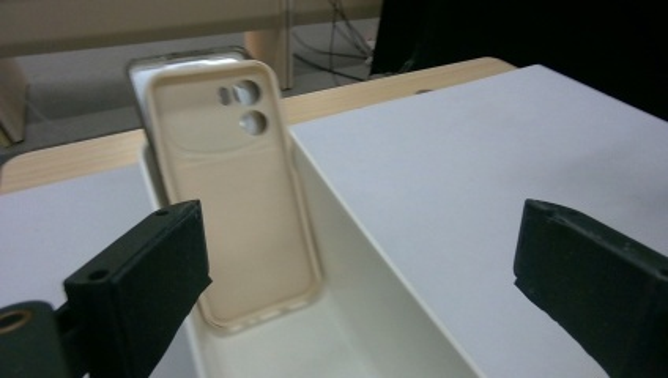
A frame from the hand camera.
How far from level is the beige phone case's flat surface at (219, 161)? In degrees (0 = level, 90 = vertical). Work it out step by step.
Normal (right, down, forward): [0.42, 0.09, -0.90]
Up: [0.08, -0.72, -0.69]
Result: 54°.
